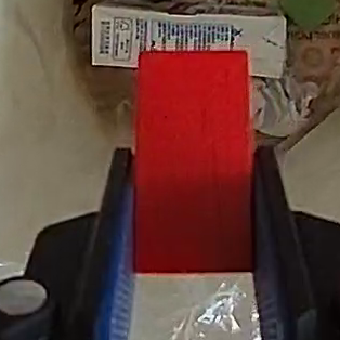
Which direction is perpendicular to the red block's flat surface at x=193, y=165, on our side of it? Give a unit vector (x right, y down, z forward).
x=-0.05, y=-0.13, z=-0.99
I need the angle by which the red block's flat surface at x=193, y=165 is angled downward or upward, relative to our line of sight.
Up by 8°
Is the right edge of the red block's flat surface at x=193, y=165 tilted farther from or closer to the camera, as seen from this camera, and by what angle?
Closer by 1°
